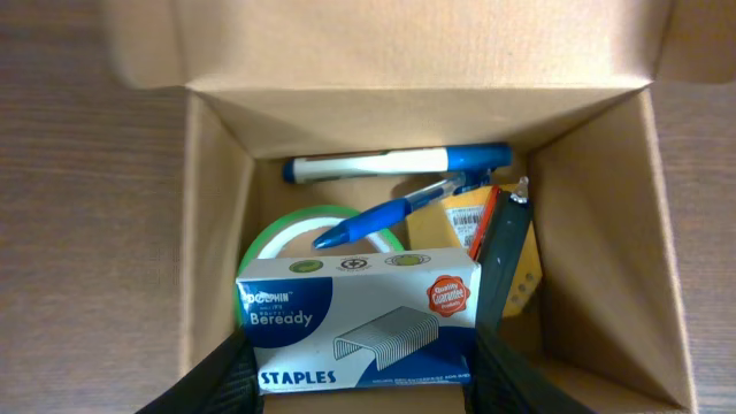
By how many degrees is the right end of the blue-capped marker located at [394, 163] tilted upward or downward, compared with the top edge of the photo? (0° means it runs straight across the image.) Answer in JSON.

{"direction": "up", "degrees": 5}

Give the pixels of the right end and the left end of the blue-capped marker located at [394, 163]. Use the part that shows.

[511, 154] and [282, 172]

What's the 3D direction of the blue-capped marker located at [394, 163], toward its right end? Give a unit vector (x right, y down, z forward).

(0.99, -0.07, -0.09)

